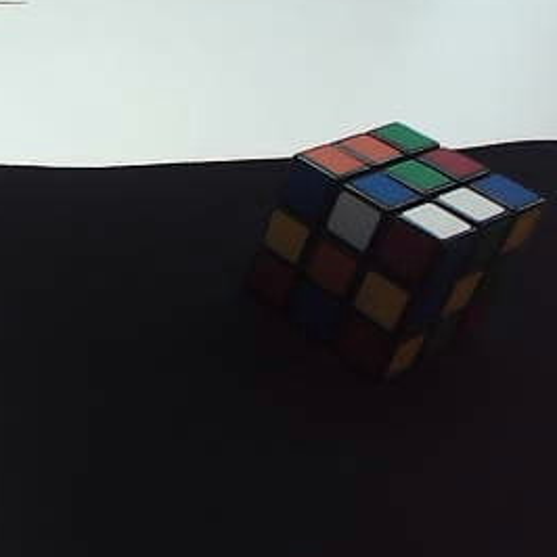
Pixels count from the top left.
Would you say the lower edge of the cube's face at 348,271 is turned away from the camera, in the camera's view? Yep
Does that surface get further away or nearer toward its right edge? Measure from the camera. Nearer
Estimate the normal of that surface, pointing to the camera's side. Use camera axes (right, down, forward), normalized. x=-0.61, y=0.28, z=-0.74
